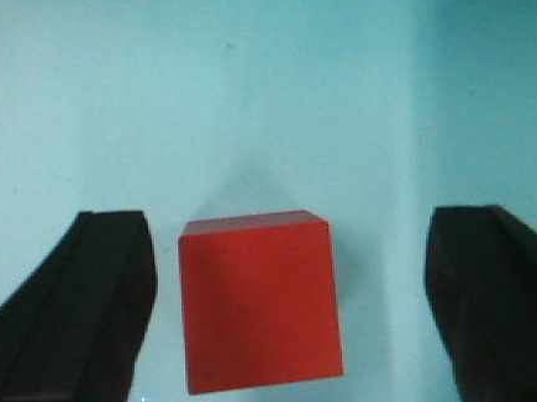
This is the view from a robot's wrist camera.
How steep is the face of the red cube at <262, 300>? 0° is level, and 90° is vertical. 1°
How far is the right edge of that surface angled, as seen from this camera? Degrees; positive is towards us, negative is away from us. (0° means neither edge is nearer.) -4
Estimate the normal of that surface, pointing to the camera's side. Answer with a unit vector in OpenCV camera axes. [0.08, 0.04, -1.00]
